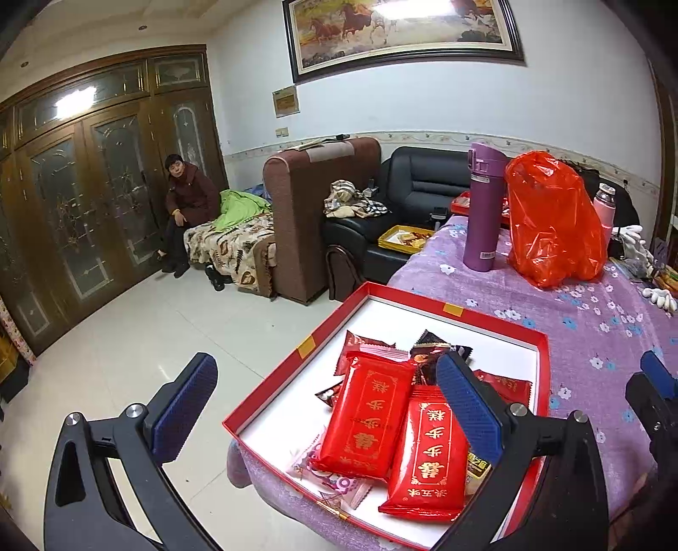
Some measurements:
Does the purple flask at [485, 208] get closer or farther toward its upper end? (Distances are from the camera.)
closer

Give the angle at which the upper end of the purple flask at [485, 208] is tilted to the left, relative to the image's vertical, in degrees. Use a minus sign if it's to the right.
-5

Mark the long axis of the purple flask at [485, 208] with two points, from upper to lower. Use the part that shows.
[488, 144] and [476, 271]

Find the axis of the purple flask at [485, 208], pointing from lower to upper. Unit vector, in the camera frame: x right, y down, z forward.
(-0.09, -0.86, -0.51)

